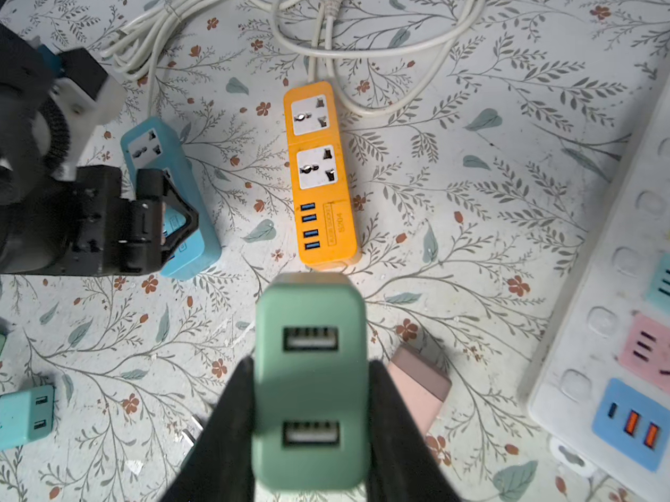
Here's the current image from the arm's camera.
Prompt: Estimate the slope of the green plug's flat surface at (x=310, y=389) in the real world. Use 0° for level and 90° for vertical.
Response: 15 degrees

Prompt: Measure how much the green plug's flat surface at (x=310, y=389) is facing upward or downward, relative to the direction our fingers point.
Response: upward by 38 degrees

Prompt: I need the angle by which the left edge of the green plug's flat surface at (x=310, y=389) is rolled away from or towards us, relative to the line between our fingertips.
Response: away from us by 2 degrees

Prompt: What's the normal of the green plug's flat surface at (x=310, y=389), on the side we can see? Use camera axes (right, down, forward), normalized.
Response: [0.03, 0.00, -1.00]

